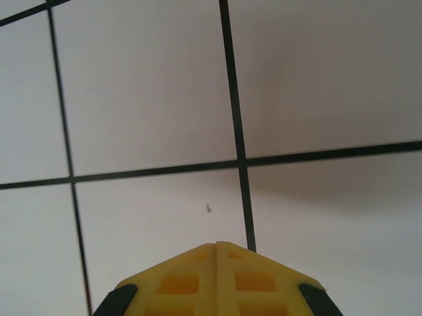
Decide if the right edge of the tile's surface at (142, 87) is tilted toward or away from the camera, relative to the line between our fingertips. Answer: Toward.
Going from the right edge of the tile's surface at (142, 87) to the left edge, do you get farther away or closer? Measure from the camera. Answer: Farther away.
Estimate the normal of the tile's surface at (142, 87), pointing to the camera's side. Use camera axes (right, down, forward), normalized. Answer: x=-0.31, y=0.06, z=-0.95
